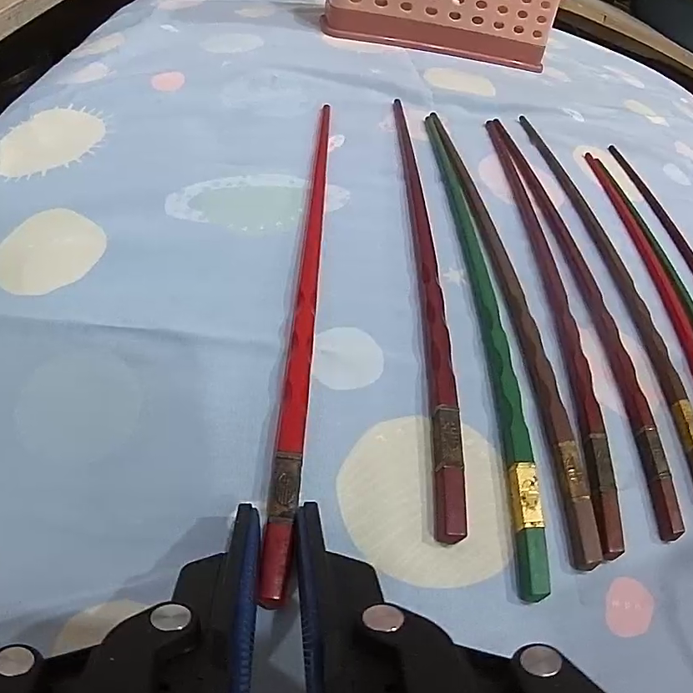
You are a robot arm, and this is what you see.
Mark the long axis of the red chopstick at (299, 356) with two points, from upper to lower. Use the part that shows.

(326, 105) and (269, 607)

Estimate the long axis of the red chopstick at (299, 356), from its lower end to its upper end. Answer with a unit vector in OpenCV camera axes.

(0.04, -0.79, 0.61)

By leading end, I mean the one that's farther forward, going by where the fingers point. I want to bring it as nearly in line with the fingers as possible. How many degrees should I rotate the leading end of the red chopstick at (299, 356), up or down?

turn it 42 degrees down

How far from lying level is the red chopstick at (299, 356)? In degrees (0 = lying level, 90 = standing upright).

0 degrees

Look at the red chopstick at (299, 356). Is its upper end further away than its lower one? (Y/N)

Y

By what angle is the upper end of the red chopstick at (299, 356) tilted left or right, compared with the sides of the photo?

6 degrees right

